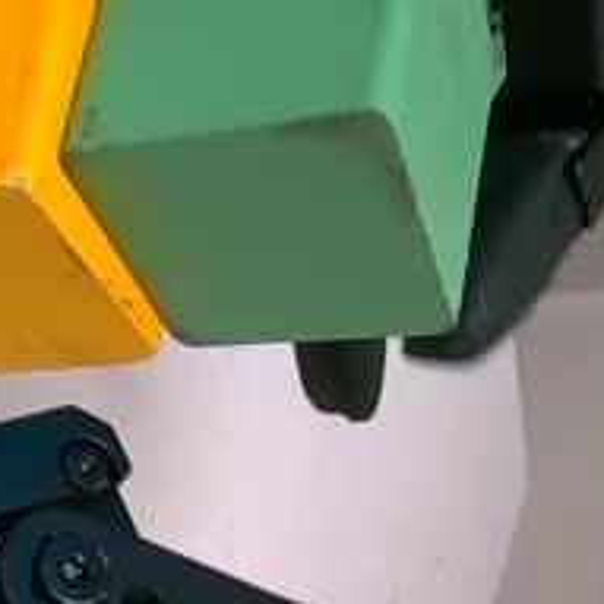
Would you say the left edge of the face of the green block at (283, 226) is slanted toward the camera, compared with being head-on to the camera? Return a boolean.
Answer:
False
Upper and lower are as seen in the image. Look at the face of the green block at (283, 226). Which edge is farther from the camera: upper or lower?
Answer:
The lower edge.
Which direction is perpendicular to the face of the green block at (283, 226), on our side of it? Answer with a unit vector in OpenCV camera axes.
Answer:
[-0.09, 0.84, -0.54]
